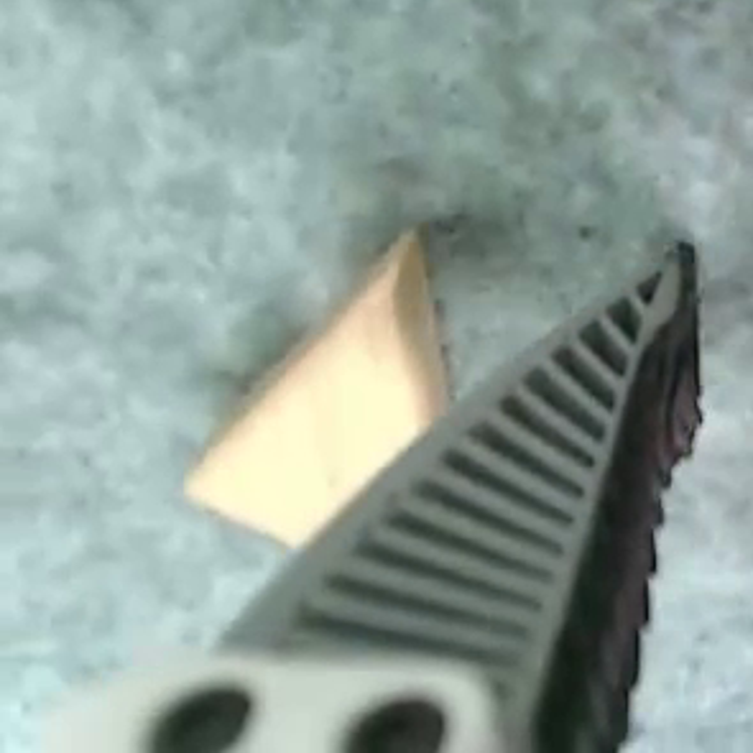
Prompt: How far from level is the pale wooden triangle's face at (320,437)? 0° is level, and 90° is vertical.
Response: 2 deg

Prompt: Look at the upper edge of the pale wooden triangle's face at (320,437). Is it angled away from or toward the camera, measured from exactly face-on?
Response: toward

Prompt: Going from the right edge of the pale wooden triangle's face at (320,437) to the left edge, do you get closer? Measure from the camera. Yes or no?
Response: no

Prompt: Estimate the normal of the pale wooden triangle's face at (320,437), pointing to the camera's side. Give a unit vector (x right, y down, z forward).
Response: (-0.19, 0.60, -0.78)

